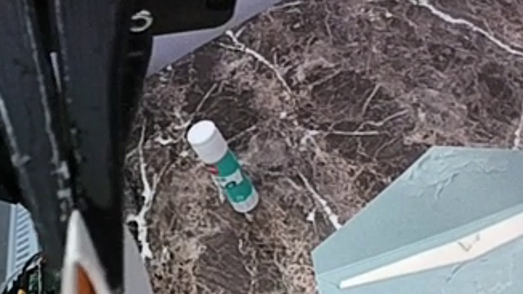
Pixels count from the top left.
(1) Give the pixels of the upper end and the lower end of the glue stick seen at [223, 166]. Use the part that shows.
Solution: [195, 124] and [251, 209]
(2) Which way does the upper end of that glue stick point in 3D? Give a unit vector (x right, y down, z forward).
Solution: x=-0.37, y=-0.64, z=-0.67
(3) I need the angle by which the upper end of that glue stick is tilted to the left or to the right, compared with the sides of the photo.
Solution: 34 deg to the left
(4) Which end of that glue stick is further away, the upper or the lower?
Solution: The lower end
